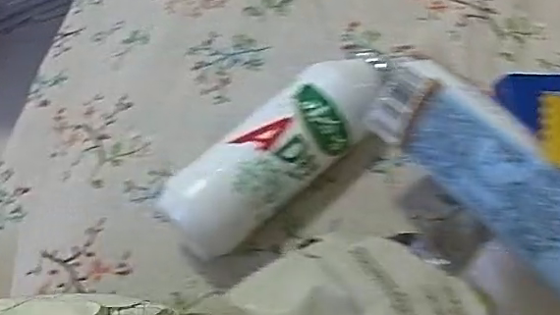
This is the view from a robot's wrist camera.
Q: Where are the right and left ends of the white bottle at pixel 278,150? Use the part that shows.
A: 378,64 and 179,237
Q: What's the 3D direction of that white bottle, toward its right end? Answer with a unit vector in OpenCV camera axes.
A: (0.72, -0.64, 0.27)
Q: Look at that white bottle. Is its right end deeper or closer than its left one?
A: deeper
